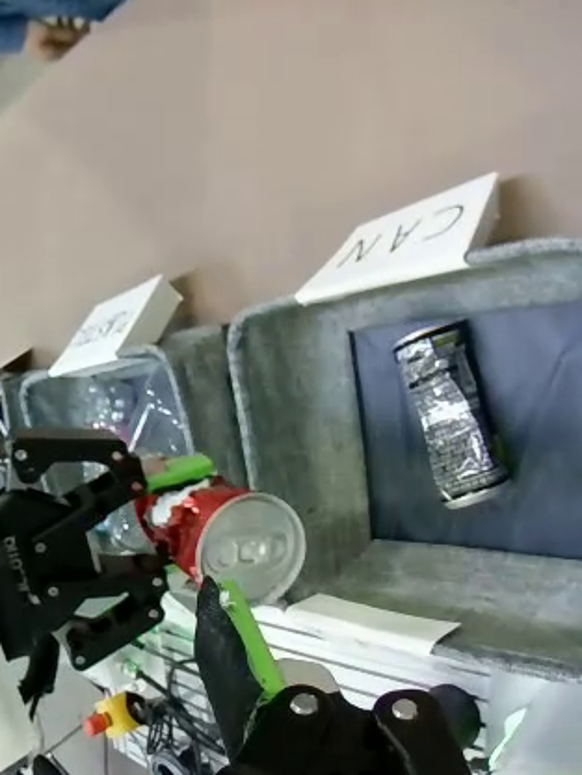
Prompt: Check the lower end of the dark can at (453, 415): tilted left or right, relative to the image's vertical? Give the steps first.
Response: Ends: lower (478, 502); upper (423, 329)
Result: right

